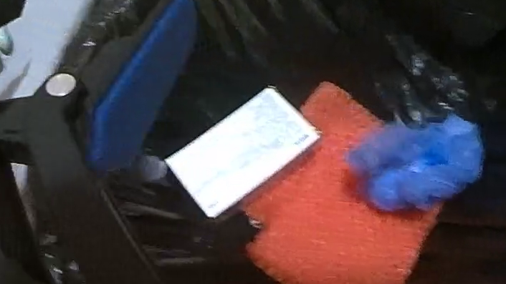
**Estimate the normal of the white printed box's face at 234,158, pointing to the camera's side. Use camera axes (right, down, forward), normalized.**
(-0.33, -0.24, -0.91)

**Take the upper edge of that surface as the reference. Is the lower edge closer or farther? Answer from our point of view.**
Closer.

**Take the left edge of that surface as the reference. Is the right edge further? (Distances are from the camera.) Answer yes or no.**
No.

